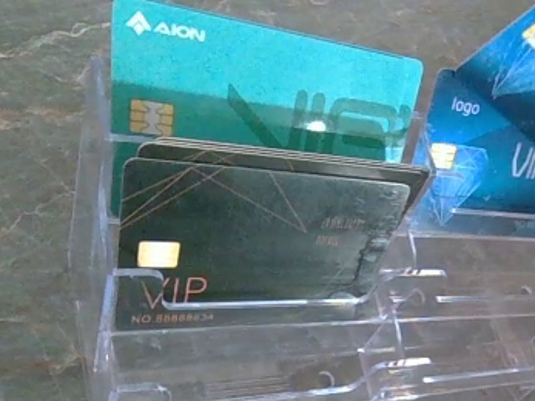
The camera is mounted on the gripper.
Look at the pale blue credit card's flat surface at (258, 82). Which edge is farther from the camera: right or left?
Right.
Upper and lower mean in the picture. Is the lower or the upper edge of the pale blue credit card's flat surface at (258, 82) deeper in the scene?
Lower.
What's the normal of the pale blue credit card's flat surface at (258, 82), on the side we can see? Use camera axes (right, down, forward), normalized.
x=0.35, y=0.32, z=-0.88
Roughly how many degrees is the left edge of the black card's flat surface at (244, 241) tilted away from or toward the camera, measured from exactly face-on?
20 degrees toward.
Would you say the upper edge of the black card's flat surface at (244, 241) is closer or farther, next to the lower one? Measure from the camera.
Closer.
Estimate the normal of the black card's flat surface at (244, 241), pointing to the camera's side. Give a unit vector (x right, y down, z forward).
x=0.31, y=0.47, z=-0.83
